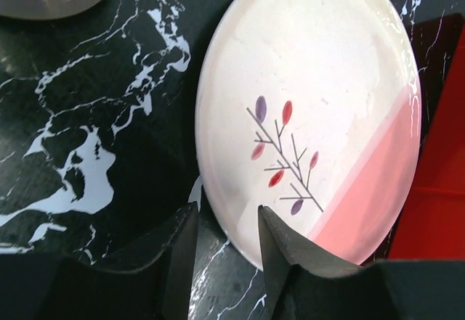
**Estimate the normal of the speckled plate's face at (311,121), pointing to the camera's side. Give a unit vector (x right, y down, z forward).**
x=0.48, y=0.07, z=-0.87

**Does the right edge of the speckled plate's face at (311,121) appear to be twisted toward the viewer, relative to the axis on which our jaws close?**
nope

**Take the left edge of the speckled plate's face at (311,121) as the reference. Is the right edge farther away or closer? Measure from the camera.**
farther away

